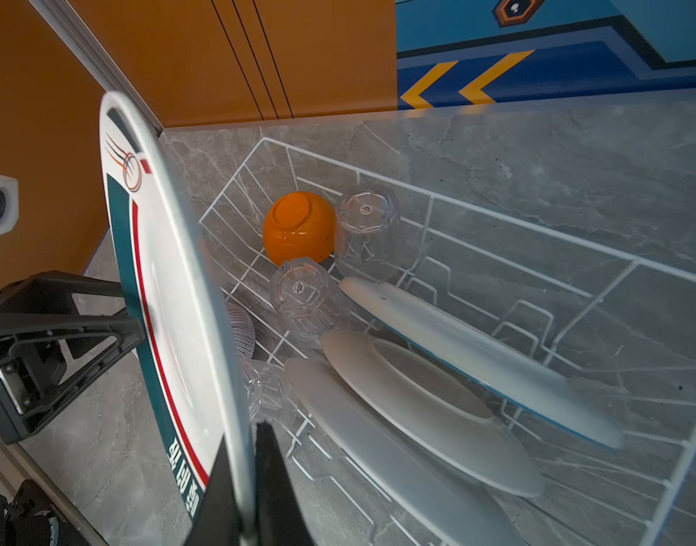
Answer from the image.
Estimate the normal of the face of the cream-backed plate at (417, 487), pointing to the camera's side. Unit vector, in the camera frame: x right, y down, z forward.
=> (0.44, -0.85, -0.28)
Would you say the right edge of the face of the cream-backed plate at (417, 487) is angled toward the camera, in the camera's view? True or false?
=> false
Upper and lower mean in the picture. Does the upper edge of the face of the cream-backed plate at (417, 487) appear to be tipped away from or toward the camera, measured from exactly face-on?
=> away
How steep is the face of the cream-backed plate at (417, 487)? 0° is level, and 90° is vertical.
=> 57°
